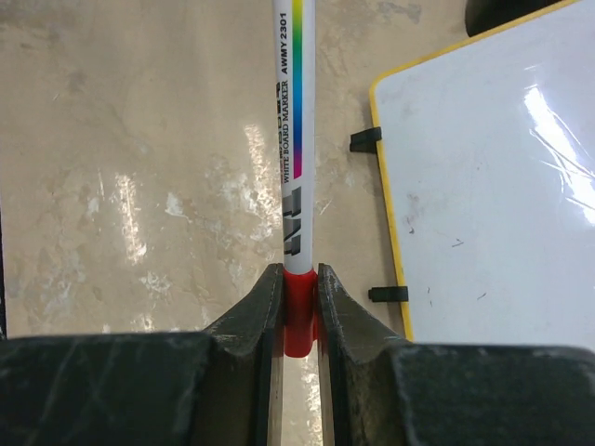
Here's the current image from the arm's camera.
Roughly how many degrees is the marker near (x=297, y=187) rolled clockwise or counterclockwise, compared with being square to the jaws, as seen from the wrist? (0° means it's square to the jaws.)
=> 0°
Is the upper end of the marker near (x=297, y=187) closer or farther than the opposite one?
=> closer
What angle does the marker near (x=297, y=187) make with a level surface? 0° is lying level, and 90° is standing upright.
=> 44°
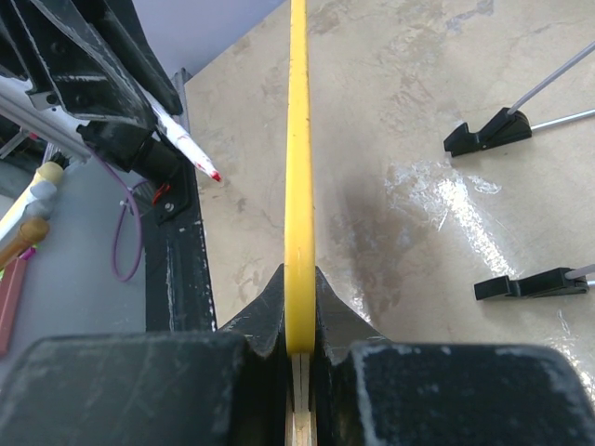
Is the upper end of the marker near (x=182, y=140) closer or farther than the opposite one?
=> farther
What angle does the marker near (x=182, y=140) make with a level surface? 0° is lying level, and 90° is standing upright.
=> 29°
